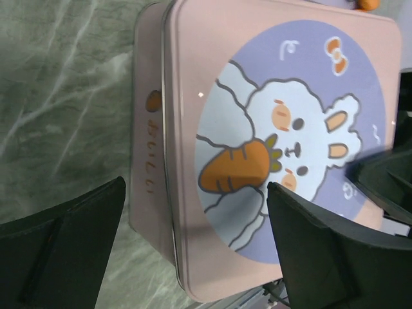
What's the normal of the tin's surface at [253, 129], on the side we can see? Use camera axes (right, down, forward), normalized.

x=0.41, y=0.15, z=-0.90

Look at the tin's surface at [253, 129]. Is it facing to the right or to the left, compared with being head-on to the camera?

right

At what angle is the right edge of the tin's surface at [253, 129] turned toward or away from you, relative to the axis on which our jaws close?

away by 25°

